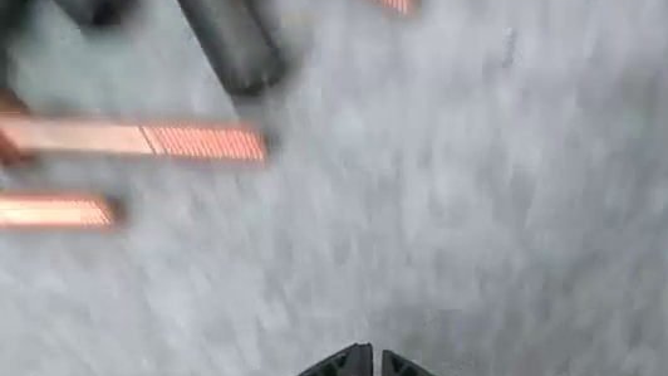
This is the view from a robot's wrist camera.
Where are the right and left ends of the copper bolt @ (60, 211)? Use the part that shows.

(117, 214) and (0, 208)

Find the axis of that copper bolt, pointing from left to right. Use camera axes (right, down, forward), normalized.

[0.99, 0.05, -0.09]

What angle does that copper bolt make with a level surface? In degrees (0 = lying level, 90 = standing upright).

3 degrees

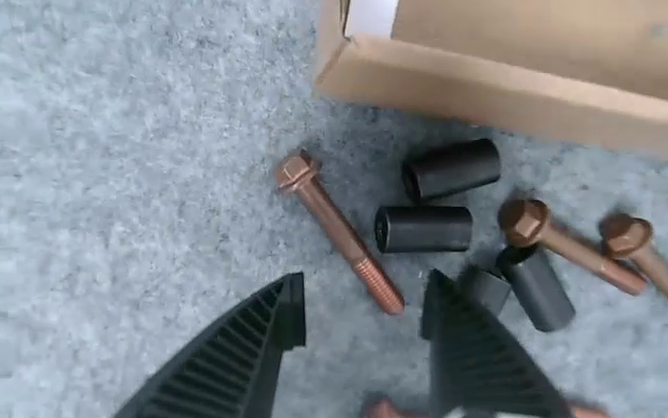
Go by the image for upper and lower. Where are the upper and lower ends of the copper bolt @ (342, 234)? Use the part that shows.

(285, 158) and (400, 312)

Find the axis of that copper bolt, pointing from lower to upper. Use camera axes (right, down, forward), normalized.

[-0.57, -0.78, -0.25]

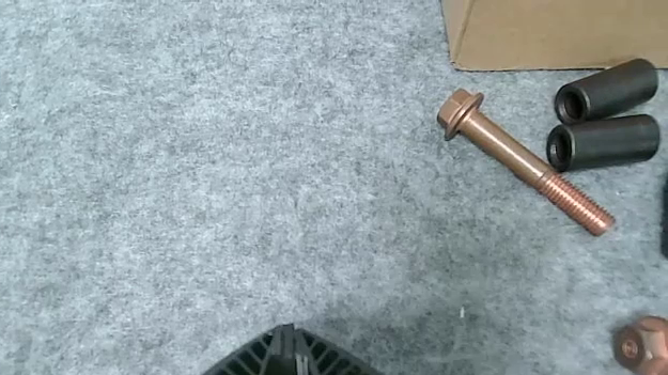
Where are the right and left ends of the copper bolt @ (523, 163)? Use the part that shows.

(607, 230) and (445, 101)

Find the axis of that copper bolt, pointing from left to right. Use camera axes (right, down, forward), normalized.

[0.71, 0.64, -0.31]

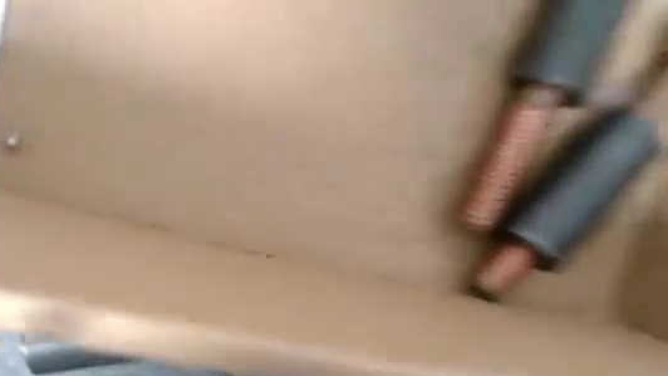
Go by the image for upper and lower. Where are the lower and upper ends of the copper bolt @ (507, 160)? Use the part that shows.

(473, 230) and (544, 84)

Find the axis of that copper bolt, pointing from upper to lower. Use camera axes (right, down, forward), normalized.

[-0.37, 0.93, 0.05]

